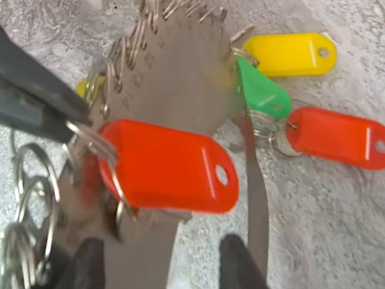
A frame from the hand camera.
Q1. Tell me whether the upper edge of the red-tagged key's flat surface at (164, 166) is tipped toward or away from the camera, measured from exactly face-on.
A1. away

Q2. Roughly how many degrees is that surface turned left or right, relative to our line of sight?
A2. 34° right

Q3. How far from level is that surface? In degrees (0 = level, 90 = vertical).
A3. 47°

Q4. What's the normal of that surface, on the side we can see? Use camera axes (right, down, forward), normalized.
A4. (0.60, -0.21, -0.77)

